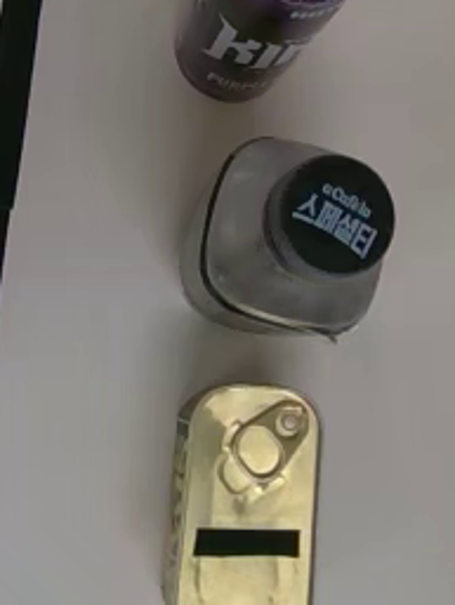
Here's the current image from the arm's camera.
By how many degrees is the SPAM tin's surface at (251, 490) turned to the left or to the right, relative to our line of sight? To the right by 11 degrees.
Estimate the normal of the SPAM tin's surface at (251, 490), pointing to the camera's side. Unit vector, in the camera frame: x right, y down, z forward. (0.17, -0.01, -0.99)
